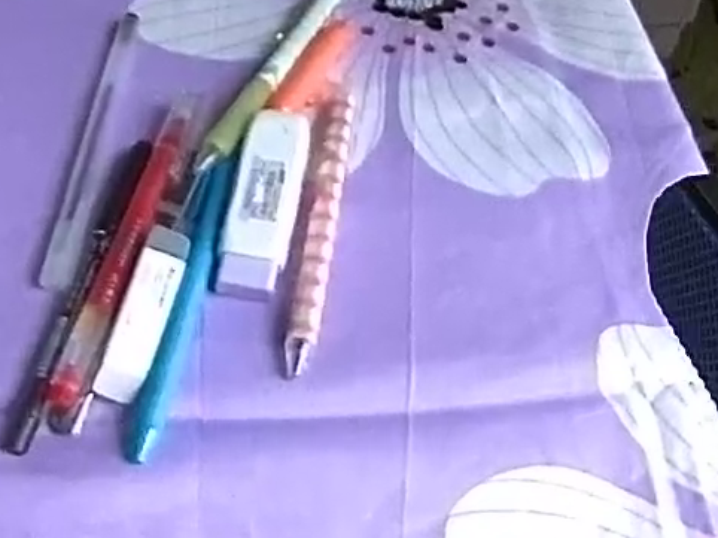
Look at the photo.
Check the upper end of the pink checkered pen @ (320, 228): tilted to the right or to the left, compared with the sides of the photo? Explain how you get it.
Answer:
Ends: upper (342, 78); lower (296, 378)
Result: to the right
